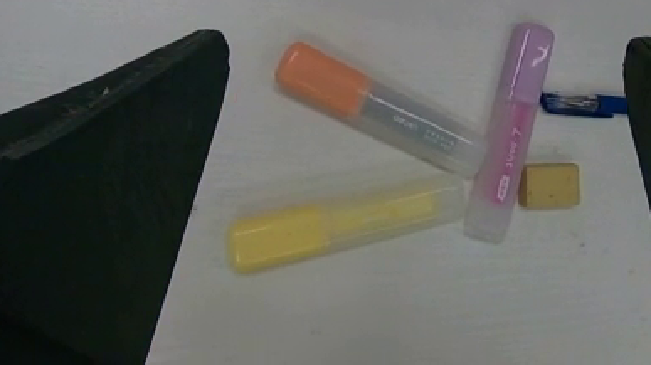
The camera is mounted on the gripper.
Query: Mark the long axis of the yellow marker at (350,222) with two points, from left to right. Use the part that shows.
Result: (229,251) and (463,195)
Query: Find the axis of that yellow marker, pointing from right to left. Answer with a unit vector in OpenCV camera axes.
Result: (-0.96, 0.17, -0.24)
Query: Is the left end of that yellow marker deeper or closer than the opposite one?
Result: Closer.
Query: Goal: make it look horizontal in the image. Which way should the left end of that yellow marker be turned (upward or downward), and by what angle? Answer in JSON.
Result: {"turn": "up", "degrees": 13}
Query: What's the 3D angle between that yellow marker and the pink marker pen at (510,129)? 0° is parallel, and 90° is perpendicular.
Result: 65°.
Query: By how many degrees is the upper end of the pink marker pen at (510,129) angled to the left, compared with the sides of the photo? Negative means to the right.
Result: -14
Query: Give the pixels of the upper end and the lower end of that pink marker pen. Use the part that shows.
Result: (536,24) and (483,240)
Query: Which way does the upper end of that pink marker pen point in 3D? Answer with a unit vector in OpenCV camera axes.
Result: (0.28, -0.96, -0.06)
